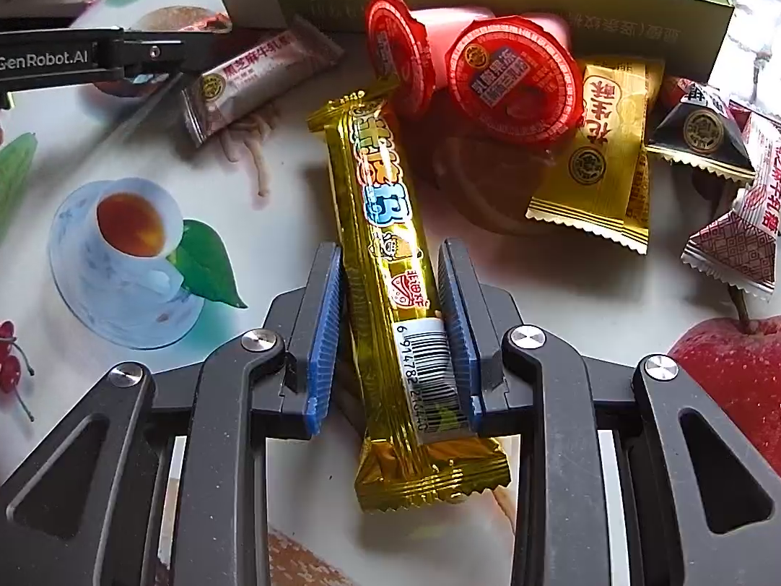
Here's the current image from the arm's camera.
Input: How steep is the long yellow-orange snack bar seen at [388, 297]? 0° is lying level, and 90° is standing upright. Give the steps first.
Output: Ends: upper [355, 86]; lower [423, 504]
Axis, lower to upper (right, down, forward): x=-0.15, y=-0.94, z=0.32
Up: x=-0.17, y=-0.34, z=-0.92
Result: 3°.
